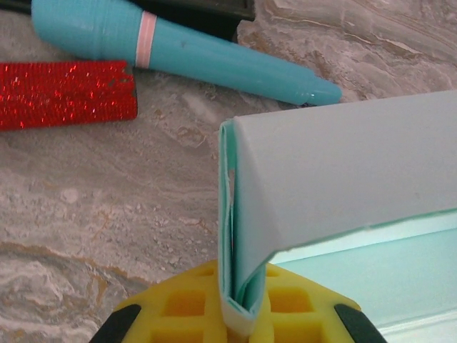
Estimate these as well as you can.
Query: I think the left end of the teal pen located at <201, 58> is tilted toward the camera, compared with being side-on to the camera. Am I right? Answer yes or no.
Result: yes
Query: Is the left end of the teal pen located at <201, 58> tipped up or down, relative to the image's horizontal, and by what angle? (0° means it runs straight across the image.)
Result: 16 degrees up
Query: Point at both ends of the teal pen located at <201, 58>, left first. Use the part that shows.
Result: <31, 9> and <340, 98>
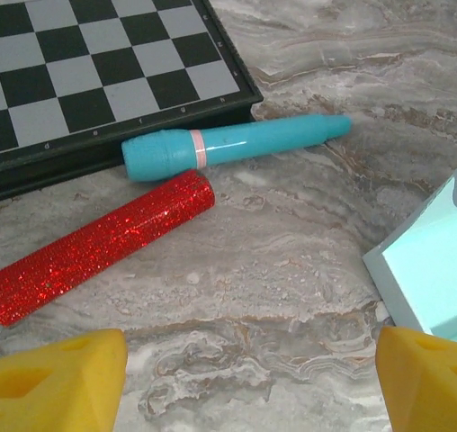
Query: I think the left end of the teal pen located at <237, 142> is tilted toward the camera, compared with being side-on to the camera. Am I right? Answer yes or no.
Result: yes
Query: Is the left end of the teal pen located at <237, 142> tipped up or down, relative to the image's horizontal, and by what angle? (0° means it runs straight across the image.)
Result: 10 degrees down
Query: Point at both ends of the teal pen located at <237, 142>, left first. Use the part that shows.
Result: <124, 162> and <351, 122>
